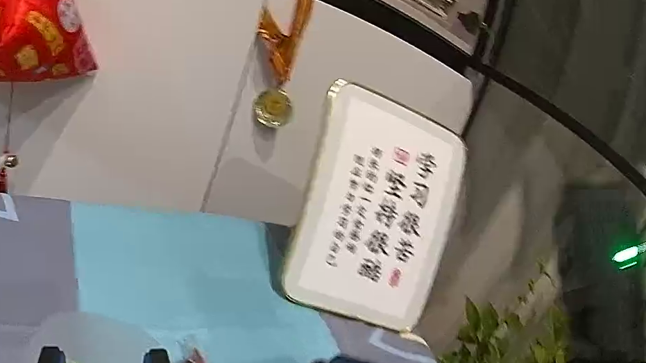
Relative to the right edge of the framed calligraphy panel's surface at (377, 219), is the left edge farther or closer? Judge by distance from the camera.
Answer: closer
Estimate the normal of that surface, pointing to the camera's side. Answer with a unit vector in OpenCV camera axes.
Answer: [0.36, 0.02, -0.93]
